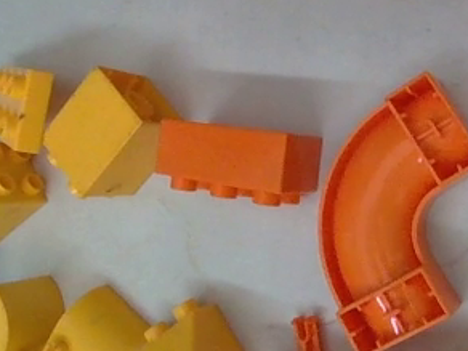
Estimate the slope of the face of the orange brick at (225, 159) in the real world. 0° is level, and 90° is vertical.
0°

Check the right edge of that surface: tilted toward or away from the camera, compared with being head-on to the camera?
Toward

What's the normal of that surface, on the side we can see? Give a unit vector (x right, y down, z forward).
x=-0.48, y=0.01, z=-0.88

